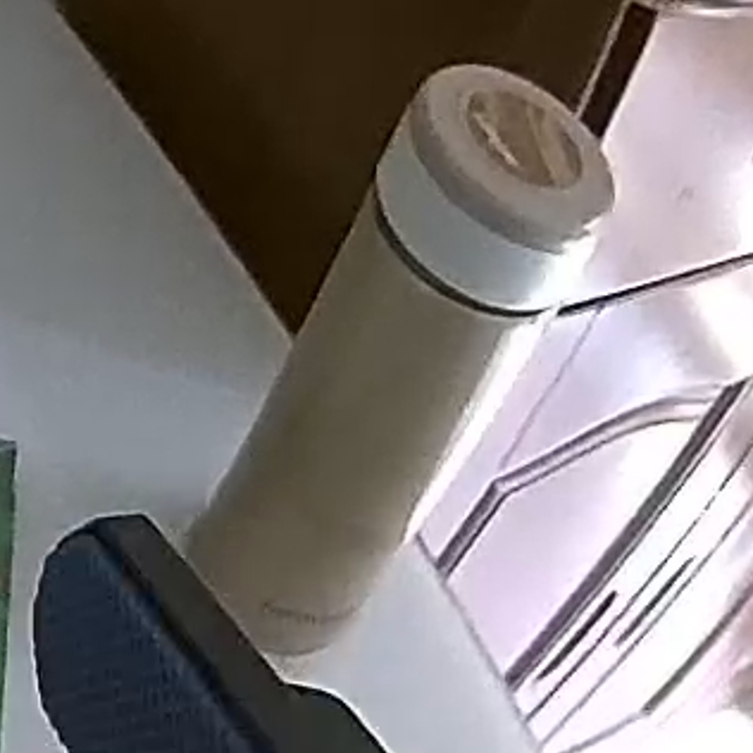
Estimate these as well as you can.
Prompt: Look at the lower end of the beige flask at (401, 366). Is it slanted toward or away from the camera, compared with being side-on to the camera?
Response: Away from the camera

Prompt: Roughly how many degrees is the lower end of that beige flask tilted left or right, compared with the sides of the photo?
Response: 30 degrees left

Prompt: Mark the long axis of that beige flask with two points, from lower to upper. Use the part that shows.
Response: (233, 627) and (544, 90)

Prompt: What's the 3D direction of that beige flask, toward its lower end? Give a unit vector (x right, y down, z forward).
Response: [-0.41, 0.68, 0.61]

